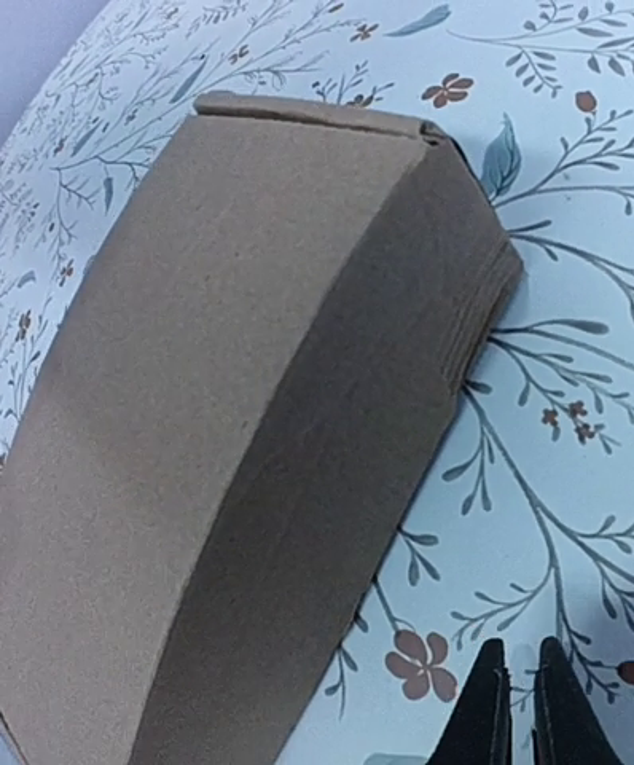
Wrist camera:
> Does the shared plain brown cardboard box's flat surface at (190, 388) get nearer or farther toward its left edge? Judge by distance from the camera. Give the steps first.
Normal (right, down, forward): [-0.57, -0.28, -0.77]
Result: farther
